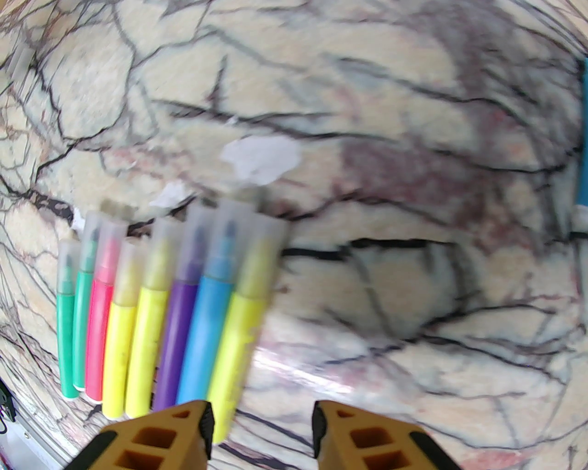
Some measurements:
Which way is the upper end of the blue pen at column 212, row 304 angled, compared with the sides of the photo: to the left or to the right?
Right.
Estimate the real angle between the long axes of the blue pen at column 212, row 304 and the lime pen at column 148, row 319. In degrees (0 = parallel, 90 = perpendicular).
1°.
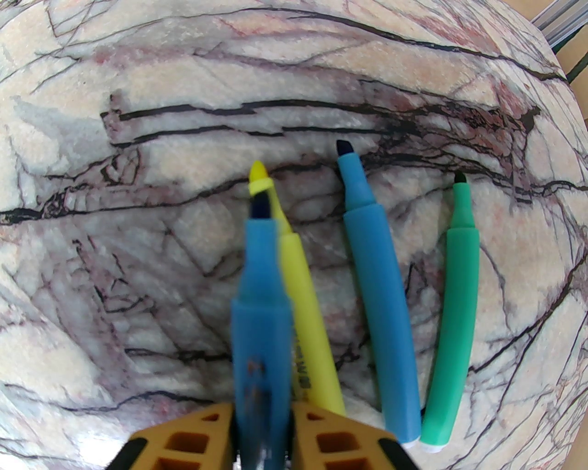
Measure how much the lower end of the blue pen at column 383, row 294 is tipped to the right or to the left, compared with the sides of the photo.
12° right.
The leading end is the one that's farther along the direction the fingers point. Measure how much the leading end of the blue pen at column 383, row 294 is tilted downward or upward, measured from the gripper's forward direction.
55° up.
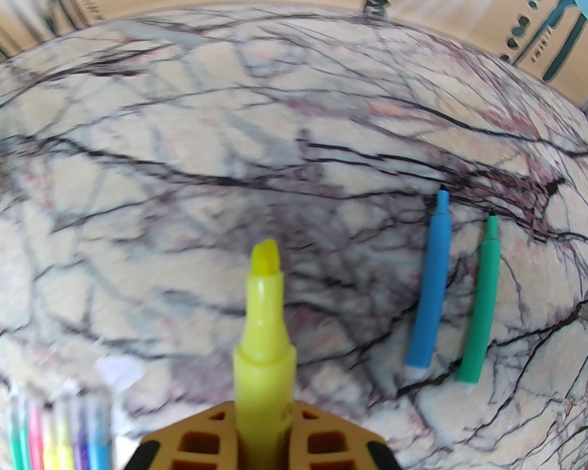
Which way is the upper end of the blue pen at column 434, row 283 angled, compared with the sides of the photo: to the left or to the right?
Right.
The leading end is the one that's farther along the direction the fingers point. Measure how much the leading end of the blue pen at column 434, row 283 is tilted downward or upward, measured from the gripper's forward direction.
47° up.
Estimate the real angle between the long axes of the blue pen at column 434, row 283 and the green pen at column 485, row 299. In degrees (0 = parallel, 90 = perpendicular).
5°.
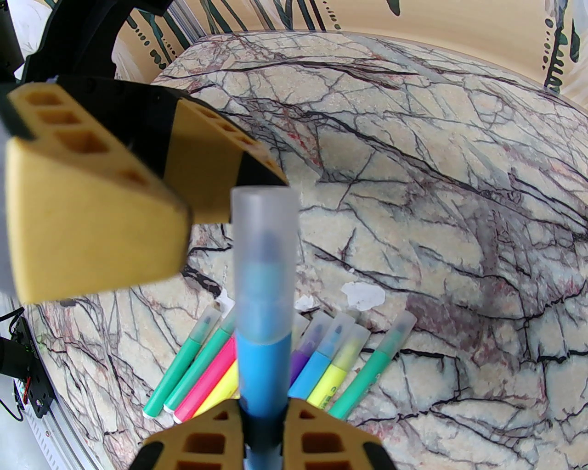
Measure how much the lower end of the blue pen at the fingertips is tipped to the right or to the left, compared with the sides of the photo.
1° left.
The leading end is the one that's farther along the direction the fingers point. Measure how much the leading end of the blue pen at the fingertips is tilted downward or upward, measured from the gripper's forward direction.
75° up.
